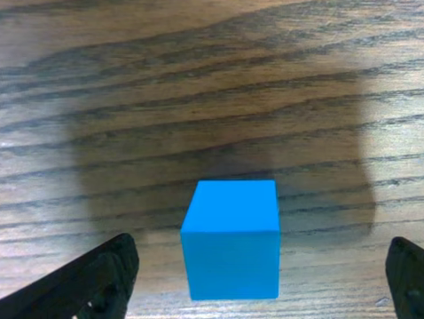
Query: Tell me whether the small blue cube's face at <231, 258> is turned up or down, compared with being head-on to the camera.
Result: Down
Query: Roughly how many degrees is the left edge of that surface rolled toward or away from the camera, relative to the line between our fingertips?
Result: Toward by 4 degrees
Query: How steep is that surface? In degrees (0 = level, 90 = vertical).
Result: 3 degrees
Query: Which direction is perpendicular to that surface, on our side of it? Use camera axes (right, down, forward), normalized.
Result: [-0.15, 0.38, -0.91]
